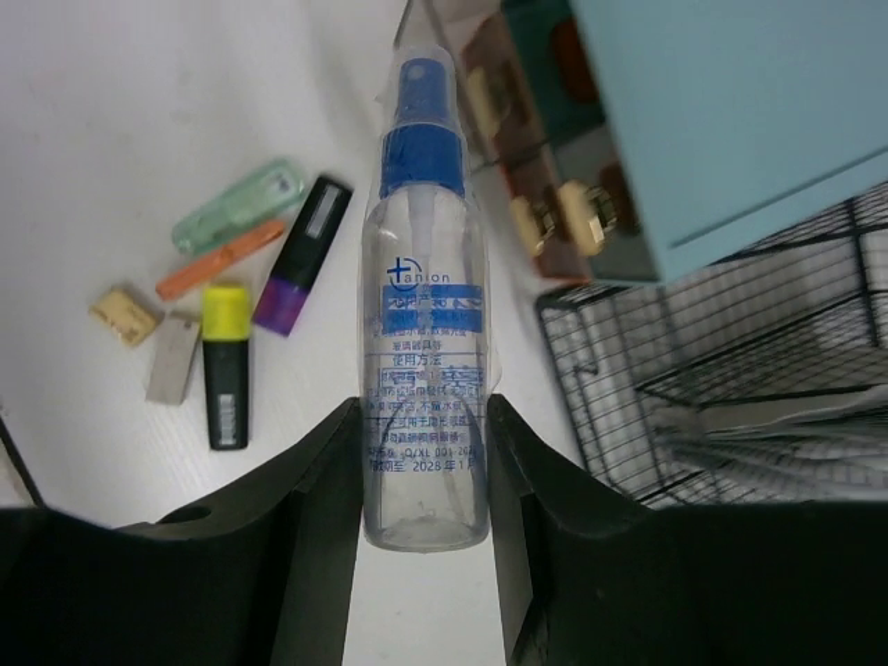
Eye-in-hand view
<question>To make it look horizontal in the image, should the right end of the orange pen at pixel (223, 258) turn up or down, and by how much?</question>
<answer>turn it 30 degrees down</answer>
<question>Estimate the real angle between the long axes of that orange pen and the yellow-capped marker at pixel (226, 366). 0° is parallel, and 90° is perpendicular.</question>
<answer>56 degrees</answer>
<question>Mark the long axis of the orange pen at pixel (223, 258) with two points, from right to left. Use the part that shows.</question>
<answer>(283, 222) and (158, 295)</answer>
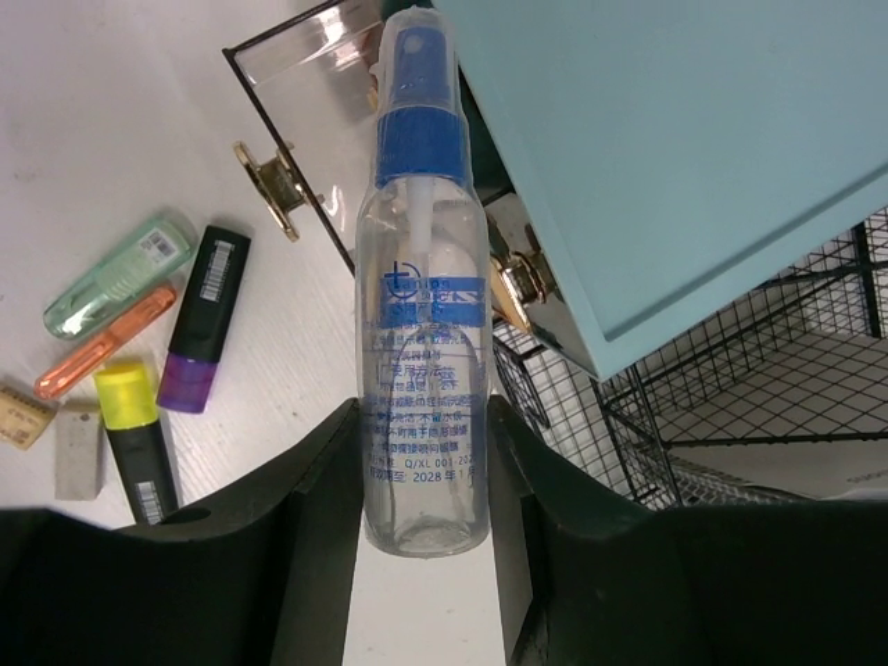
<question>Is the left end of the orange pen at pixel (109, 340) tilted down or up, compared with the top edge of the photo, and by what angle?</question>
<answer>39 degrees down</answer>
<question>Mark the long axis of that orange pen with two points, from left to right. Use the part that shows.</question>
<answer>(38, 397) and (173, 288)</answer>
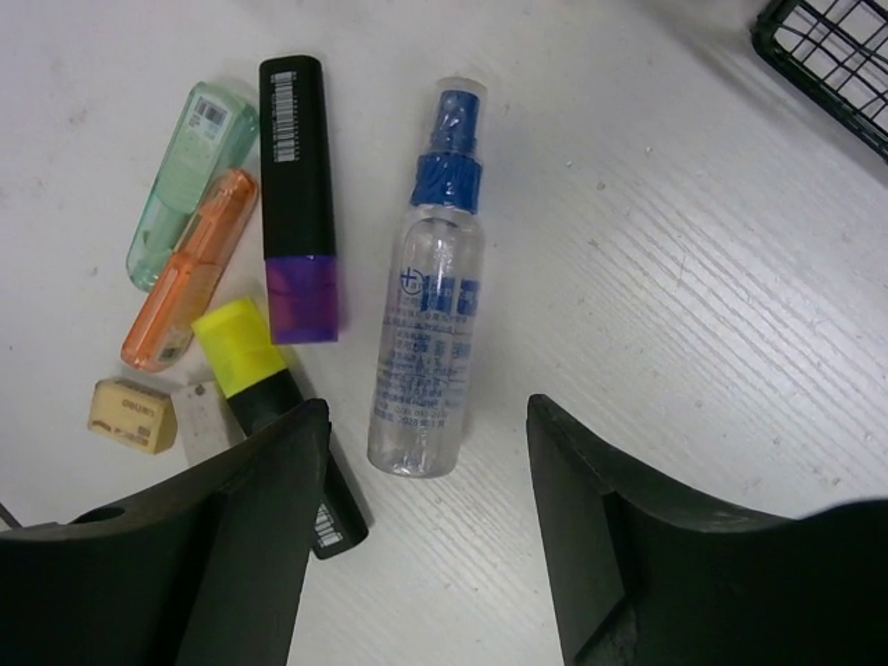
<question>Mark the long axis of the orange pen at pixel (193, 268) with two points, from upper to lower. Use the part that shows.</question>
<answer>(245, 172) and (140, 369)</answer>
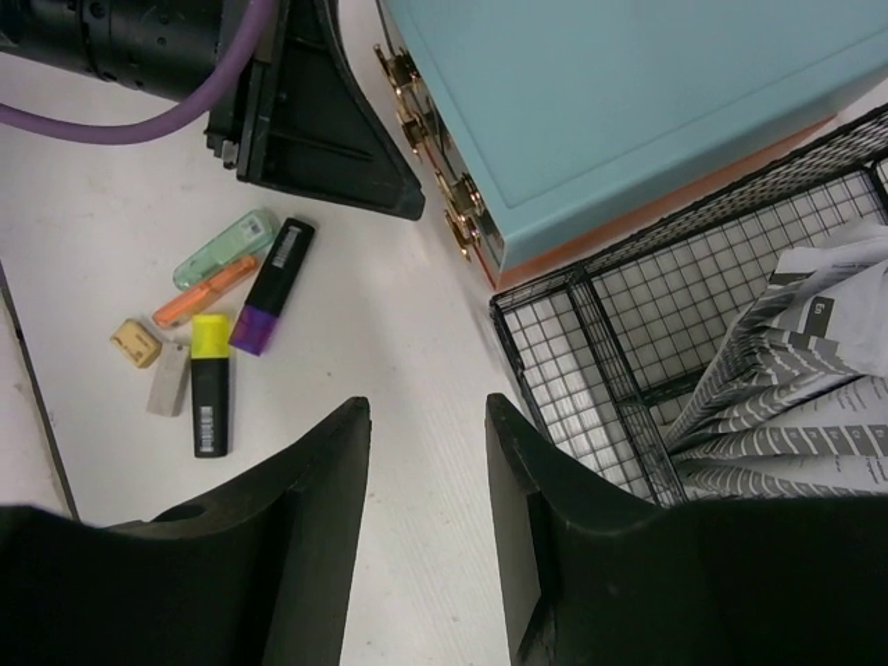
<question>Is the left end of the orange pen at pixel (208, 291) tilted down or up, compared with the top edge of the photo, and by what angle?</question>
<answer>33 degrees down</answer>
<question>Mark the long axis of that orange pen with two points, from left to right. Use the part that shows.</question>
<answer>(157, 325) and (257, 259)</answer>
